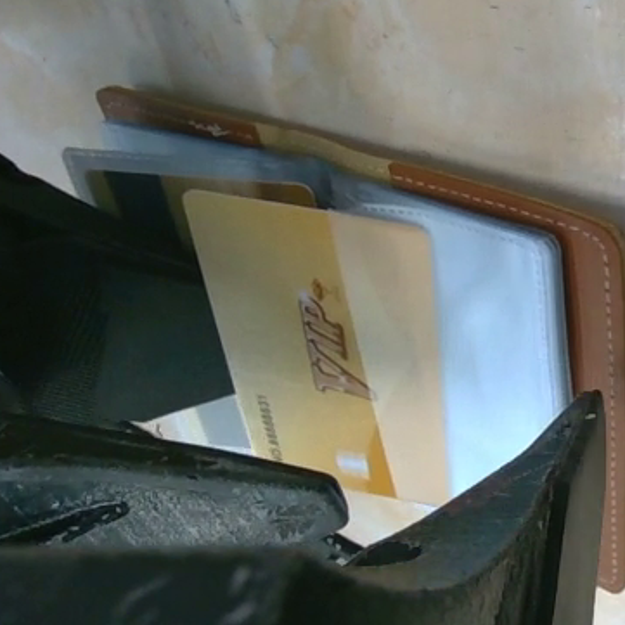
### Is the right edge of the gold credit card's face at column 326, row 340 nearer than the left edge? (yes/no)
Yes

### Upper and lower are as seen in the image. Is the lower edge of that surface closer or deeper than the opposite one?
Deeper

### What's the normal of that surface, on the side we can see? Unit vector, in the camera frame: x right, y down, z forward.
(-0.58, 0.50, -0.64)

